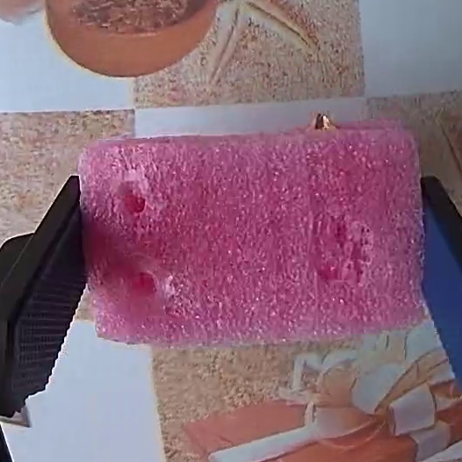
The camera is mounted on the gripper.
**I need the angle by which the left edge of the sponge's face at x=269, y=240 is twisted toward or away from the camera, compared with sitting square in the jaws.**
0°

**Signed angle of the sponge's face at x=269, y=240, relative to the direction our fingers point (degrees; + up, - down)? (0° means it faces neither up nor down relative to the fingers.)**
22

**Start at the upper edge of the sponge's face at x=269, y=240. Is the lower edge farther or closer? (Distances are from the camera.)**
farther

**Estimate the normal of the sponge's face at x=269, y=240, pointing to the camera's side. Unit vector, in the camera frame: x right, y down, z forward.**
(-0.02, 0.22, -0.98)

